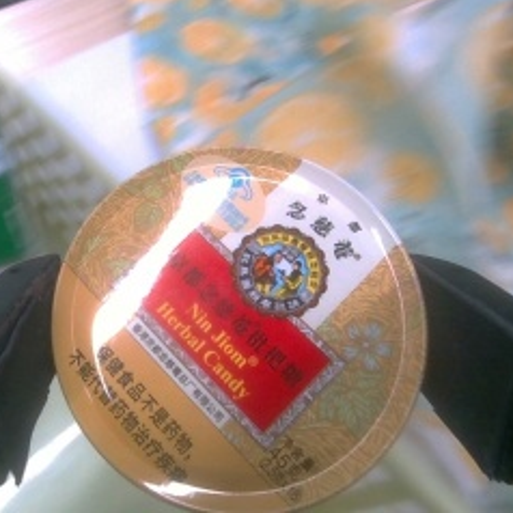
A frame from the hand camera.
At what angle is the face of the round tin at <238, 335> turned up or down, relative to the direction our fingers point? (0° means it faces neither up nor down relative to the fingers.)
up by 32 deg

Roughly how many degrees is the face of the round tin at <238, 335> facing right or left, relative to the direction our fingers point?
left by 2 deg

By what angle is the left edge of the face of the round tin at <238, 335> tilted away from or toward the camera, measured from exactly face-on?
toward by 5 deg

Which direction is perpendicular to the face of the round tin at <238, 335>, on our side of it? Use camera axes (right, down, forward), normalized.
(0.12, -0.23, -0.96)

